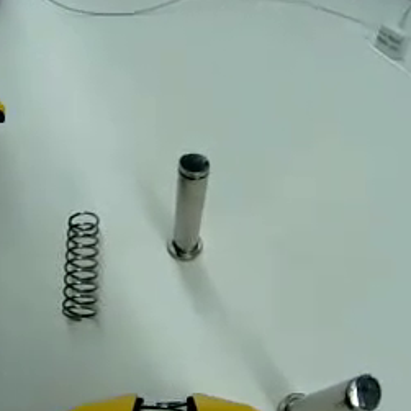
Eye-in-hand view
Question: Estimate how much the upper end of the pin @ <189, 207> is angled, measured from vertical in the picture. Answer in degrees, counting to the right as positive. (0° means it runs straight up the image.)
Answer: 6

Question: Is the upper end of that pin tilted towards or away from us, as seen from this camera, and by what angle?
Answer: Towards by 54°.

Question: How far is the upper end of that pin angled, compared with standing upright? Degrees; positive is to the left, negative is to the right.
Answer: 1

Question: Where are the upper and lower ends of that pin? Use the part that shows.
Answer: <194, 154> and <184, 260>

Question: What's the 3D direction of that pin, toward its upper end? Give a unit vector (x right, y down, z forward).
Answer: (0.10, -0.61, -0.78)

